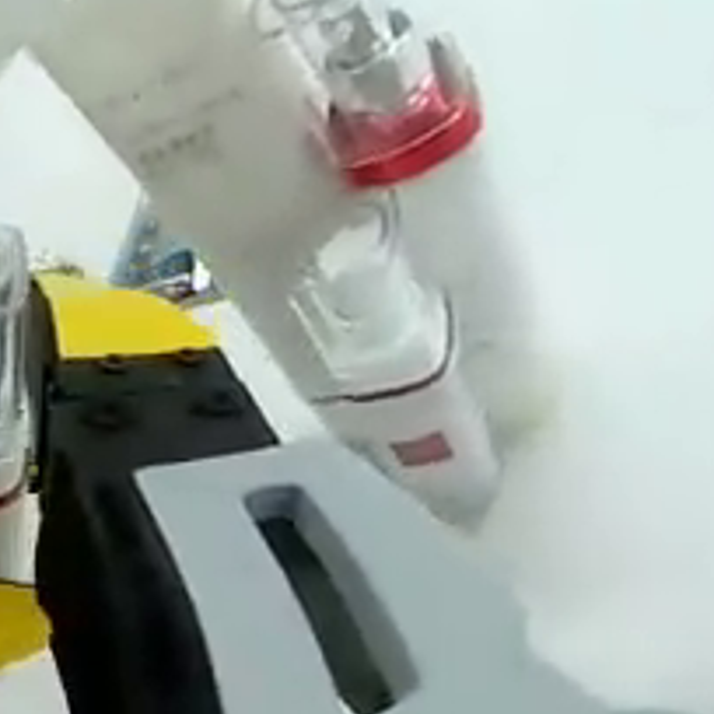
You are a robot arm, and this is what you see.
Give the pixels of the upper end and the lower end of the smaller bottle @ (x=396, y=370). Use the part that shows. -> (x=328, y=214) and (x=452, y=528)
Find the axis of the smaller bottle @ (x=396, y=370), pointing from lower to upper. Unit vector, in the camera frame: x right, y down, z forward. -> x=-0.34, y=-0.67, z=-0.66
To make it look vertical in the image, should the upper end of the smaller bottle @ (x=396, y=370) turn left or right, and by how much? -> turn it 22 degrees right
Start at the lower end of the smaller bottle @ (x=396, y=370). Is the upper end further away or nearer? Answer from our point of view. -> nearer
